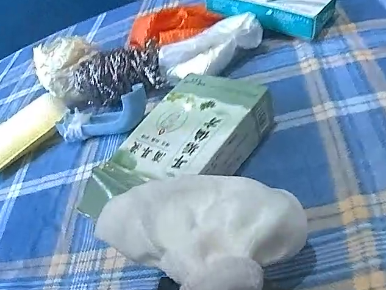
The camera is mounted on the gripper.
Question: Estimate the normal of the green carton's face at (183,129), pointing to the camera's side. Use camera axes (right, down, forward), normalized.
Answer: x=-0.35, y=-0.65, z=-0.67

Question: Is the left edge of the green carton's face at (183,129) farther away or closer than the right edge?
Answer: Farther away

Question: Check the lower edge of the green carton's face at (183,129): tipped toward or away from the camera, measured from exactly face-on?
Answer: Toward

